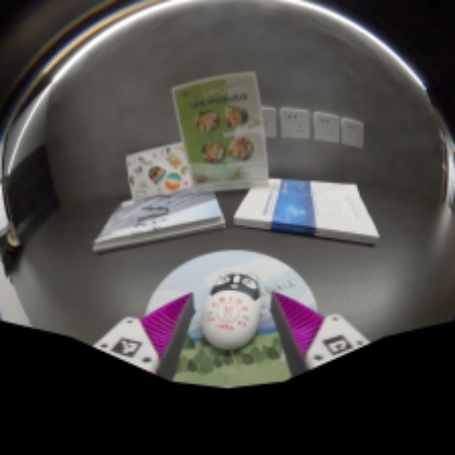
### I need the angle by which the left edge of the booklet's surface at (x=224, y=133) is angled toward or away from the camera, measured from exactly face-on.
Away by 8 degrees

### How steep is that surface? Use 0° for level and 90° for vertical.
89 degrees

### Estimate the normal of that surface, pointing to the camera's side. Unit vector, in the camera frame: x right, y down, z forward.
x=-0.12, y=0.57, z=-0.81

